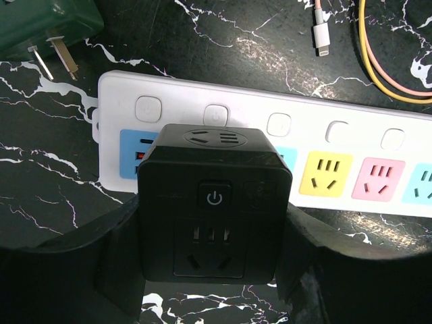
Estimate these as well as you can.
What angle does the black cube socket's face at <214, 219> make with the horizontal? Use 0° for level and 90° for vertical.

3°

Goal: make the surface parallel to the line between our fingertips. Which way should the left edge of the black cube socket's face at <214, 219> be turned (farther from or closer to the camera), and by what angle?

turn it 2° farther from the camera

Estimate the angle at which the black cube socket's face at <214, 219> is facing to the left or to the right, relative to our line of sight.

1° right

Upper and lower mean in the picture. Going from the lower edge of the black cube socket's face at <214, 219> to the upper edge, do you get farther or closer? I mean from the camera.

closer

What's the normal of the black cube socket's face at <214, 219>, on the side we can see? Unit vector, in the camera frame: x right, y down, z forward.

[0.02, 0.35, -0.94]

